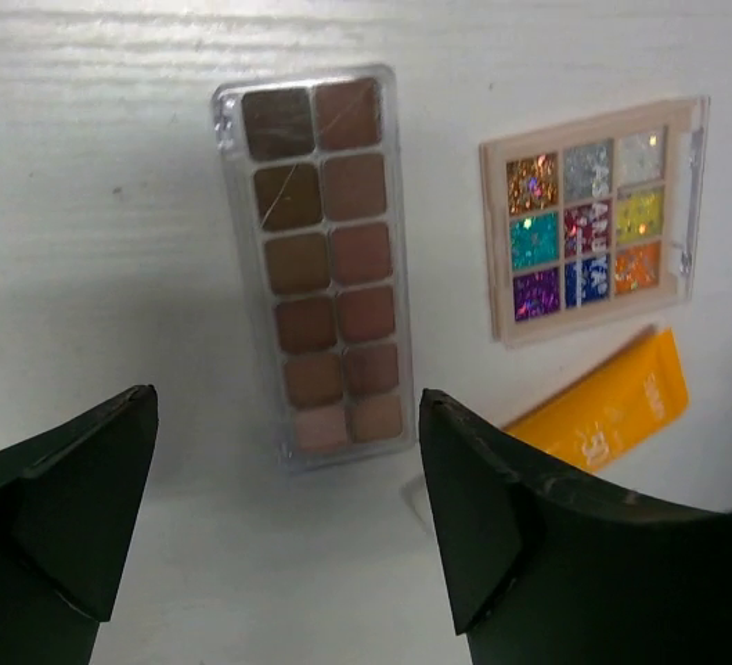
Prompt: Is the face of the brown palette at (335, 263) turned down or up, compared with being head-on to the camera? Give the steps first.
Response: Normal (right, down, forward): [0.21, 0.38, -0.90]
Result: down

